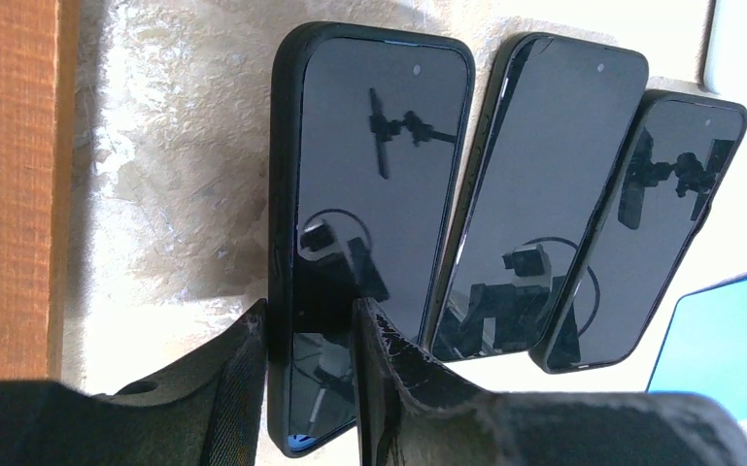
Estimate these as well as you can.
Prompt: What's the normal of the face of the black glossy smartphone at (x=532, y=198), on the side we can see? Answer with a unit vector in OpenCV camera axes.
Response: x=0.39, y=0.41, z=-0.83

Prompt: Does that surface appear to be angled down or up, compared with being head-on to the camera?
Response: Down

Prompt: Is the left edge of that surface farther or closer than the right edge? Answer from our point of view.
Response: Closer

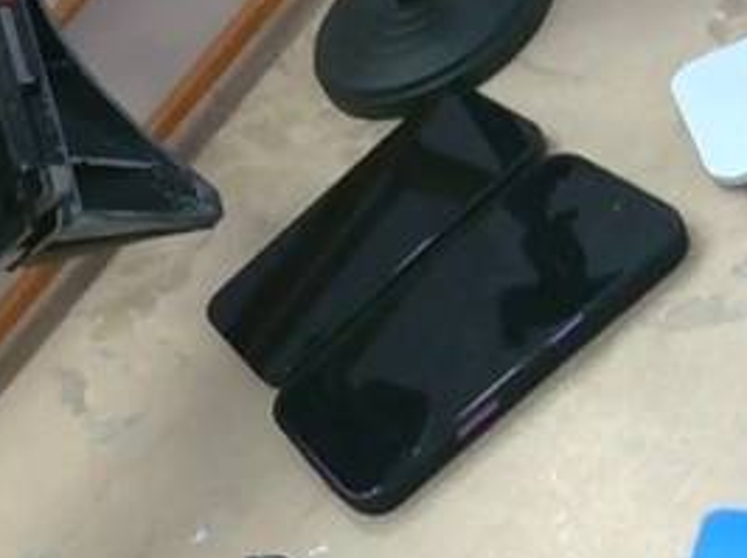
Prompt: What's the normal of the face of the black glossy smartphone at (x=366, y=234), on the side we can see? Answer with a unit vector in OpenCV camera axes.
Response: x=-0.45, y=-0.60, z=-0.66

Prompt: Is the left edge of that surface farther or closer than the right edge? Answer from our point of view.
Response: Farther

